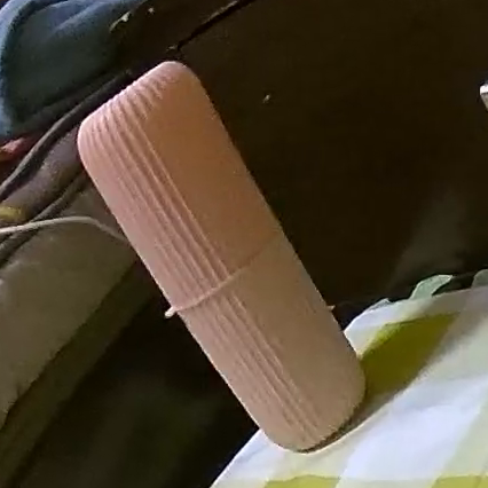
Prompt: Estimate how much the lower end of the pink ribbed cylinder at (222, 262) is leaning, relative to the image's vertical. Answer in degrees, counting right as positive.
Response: 32

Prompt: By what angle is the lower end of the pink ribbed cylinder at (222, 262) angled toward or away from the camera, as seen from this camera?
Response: away from the camera by 13°

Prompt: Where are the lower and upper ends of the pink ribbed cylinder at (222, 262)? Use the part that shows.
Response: (336, 432) and (121, 90)

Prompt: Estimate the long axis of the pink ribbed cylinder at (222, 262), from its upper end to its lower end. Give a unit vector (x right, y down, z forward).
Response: x=0.55, y=0.81, z=0.20

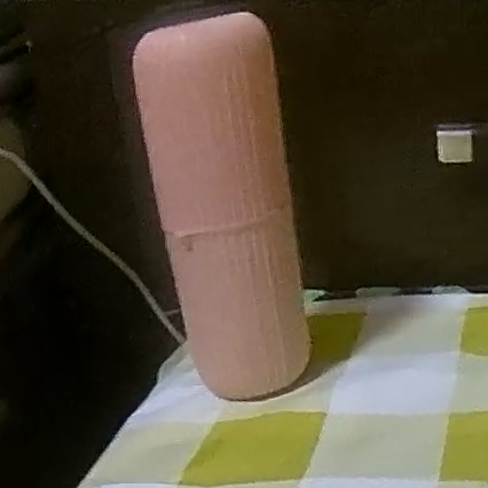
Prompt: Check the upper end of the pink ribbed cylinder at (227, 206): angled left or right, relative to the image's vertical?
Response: left

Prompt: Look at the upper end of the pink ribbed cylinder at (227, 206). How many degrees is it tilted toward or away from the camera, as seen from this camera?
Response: toward the camera by 15°

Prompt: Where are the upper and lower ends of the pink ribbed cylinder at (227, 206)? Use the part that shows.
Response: (201, 18) and (260, 397)

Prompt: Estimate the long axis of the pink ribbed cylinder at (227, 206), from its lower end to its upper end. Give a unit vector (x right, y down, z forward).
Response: x=-0.17, y=-0.94, z=-0.29

